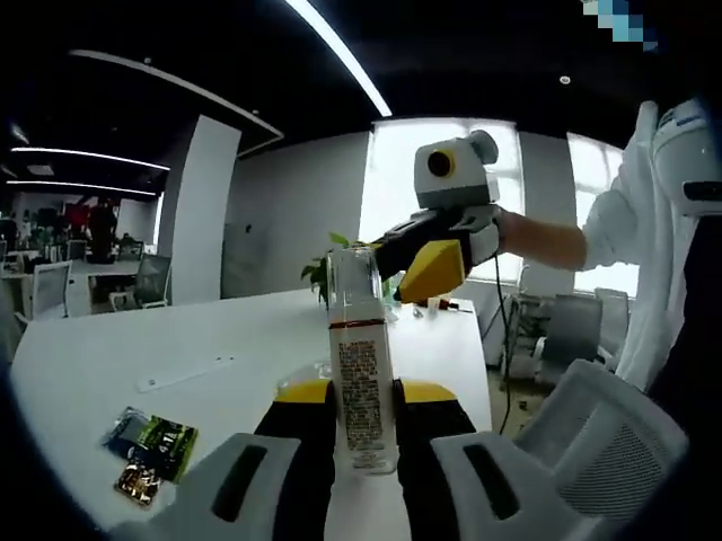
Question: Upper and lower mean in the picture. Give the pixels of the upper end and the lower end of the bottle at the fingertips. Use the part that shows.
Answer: (x=353, y=247) and (x=370, y=475)

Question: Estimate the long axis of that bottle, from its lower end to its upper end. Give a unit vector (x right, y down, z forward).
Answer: (-0.06, -0.98, 0.20)

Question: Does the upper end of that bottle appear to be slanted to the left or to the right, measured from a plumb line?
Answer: left

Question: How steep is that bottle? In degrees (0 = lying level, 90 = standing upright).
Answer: 72 degrees

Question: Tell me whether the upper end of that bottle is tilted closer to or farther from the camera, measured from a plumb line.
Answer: farther

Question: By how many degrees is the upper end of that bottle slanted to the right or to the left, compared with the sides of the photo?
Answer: left by 4 degrees

